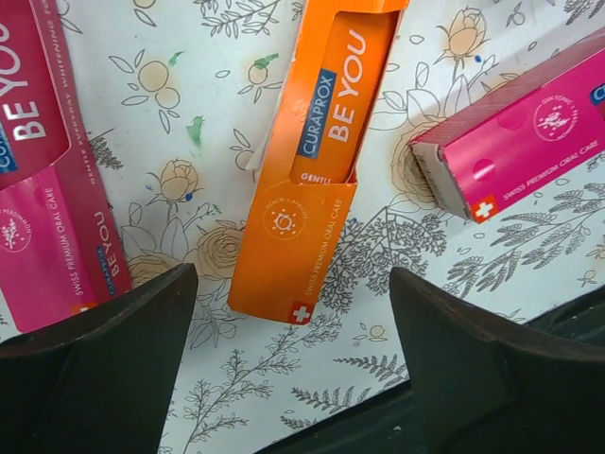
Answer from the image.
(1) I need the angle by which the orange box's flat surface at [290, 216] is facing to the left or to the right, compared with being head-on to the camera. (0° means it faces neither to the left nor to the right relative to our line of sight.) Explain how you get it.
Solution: Normal (right, down, forward): (0.08, 0.23, -0.97)
Result: 3° right
